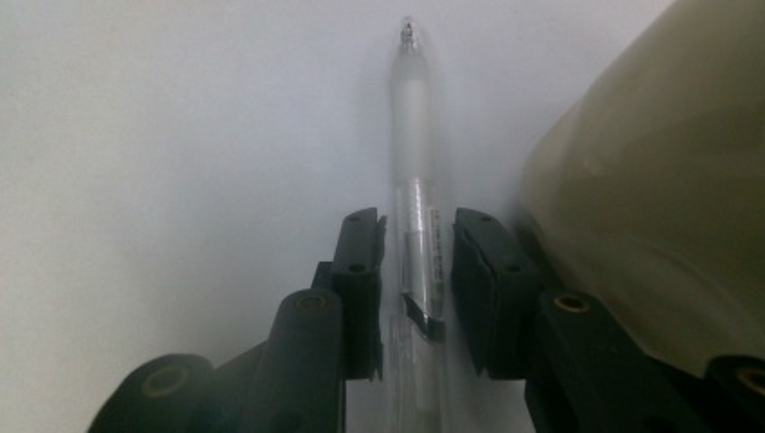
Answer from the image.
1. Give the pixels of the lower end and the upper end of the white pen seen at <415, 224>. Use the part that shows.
<423, 432> and <407, 20>
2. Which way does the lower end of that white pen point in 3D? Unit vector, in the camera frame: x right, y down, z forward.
(0.01, 0.95, -0.30)
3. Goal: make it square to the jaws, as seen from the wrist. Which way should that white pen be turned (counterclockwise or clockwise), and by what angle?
Turn it clockwise by 1 degree.
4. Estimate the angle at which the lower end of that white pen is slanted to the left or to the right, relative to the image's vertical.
To the right by 2 degrees.
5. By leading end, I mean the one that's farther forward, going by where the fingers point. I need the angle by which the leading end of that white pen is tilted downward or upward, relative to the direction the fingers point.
Upward by 54 degrees.
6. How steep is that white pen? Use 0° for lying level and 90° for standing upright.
6 degrees.
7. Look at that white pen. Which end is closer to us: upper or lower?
The lower end.
